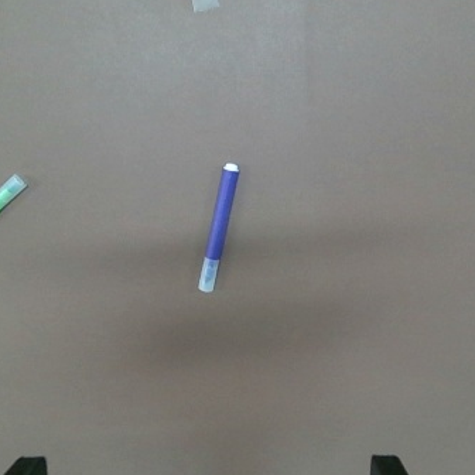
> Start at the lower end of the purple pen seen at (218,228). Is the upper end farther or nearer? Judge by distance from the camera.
nearer
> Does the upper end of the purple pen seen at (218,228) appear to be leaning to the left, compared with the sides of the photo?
nope
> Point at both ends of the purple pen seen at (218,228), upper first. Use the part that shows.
(232,163) and (204,292)
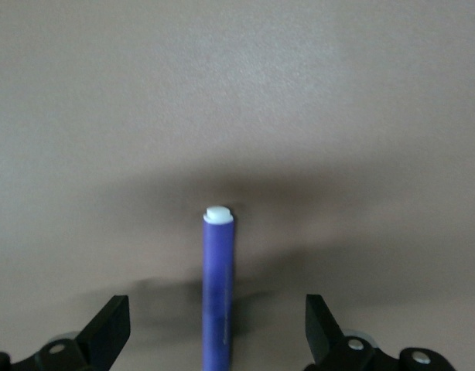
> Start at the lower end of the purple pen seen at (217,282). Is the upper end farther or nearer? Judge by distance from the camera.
nearer
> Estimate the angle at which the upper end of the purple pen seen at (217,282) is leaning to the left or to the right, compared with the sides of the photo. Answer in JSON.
{"direction": "right", "degrees": 1}
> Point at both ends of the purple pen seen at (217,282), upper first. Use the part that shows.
(218,205) and (215,370)
